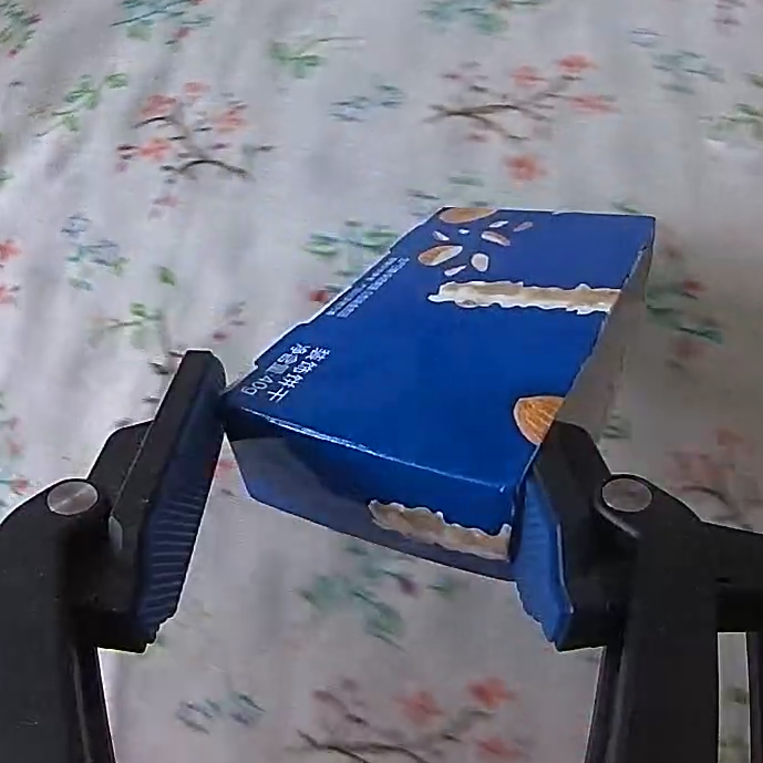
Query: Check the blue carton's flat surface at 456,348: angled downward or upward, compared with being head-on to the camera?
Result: Up
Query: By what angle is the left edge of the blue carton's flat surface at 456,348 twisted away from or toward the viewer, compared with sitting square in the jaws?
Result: Away by 7 degrees
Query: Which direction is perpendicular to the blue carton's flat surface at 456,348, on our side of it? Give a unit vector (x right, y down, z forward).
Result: (-0.09, -0.81, -0.59)
